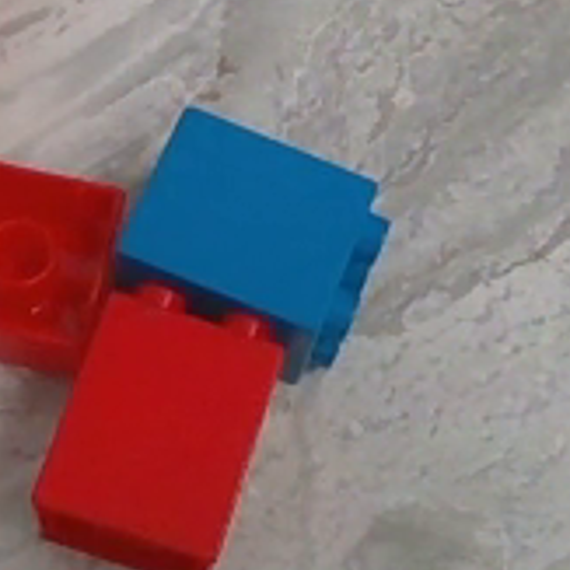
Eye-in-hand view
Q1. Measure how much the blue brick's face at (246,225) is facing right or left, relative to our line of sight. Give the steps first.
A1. Normal (right, down, forward): [0.11, -0.33, -0.94]
Result: 5 degrees right

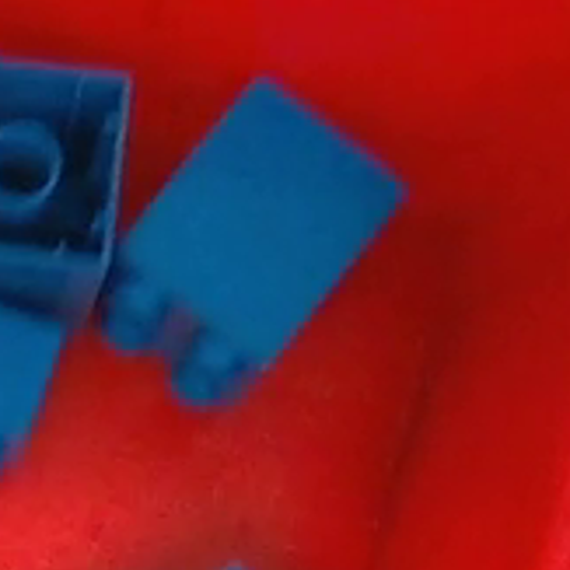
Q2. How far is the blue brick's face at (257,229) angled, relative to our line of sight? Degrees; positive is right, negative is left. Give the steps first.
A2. Normal (right, down, forward): [0.24, -0.30, -0.92]
Result: 14

